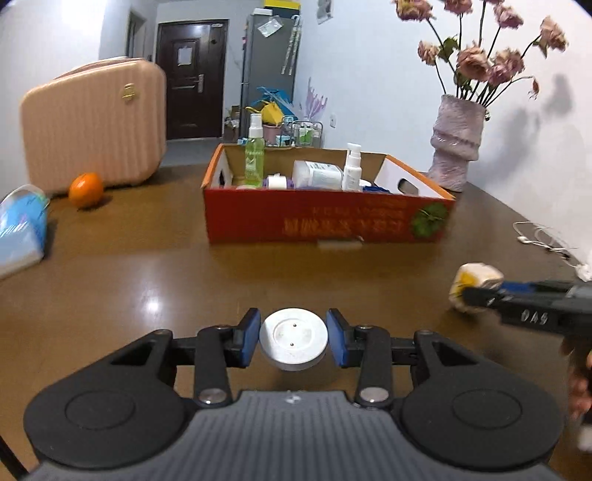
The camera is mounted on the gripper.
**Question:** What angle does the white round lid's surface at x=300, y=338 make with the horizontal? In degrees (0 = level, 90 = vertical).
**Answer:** 11 deg.

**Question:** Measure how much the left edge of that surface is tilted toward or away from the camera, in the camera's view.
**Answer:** Toward by 3 deg.

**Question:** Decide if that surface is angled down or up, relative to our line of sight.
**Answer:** Up.

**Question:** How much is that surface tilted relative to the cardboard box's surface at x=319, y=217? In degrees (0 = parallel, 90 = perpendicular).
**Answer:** 83 deg.

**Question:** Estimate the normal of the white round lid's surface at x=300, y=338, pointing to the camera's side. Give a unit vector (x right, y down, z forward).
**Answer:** [0.04, -0.74, -0.68]

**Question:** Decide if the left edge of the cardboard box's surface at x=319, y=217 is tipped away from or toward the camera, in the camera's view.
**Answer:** Toward.

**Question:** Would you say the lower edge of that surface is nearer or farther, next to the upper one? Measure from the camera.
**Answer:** Farther.

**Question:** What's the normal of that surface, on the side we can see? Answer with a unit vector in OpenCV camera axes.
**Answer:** [0.14, 0.58, -0.81]

